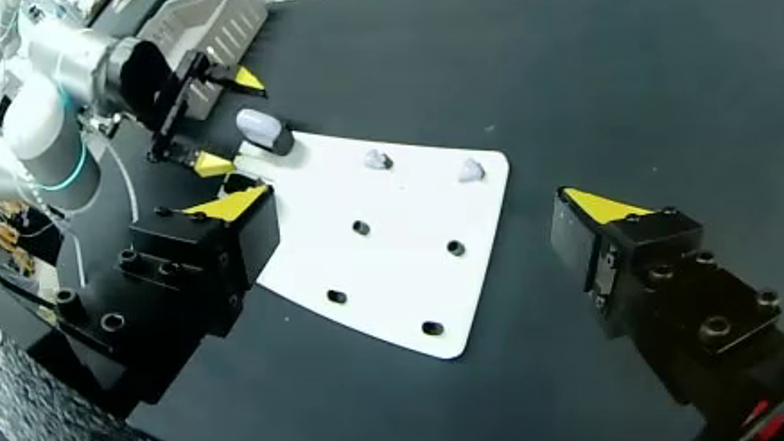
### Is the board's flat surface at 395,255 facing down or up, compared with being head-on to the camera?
Up

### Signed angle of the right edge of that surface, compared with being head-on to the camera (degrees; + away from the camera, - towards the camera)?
-26

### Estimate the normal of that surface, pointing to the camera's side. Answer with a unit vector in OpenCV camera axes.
(-0.44, -0.30, -0.85)

